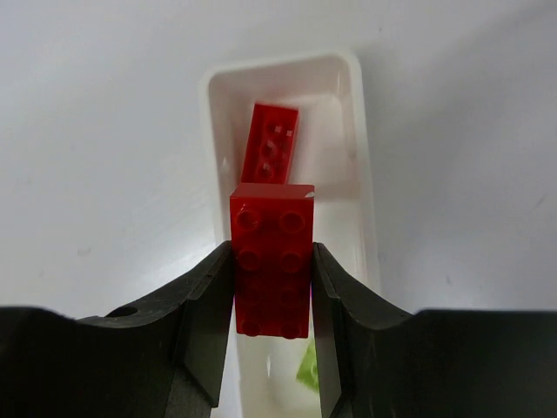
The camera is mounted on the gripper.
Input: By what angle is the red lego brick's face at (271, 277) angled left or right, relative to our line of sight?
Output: 7 deg left
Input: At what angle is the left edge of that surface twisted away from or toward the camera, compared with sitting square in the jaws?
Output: 3 deg away from the camera
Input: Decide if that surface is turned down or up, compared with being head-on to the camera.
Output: Down
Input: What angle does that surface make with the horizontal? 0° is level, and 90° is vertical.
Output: 14 deg
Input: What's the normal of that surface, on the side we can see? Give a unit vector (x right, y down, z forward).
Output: x=-0.09, y=0.30, z=-0.95
